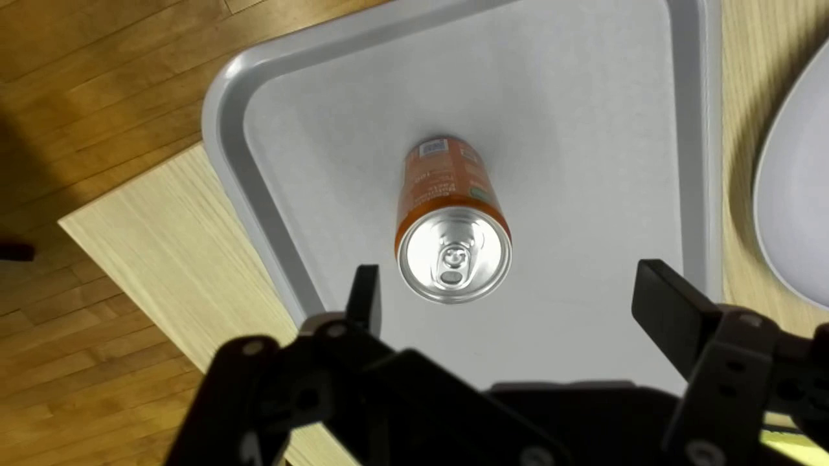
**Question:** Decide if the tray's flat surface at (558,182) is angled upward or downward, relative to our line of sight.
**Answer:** Down

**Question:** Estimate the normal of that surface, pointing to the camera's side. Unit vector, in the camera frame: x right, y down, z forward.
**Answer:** (0.00, 0.46, -0.89)

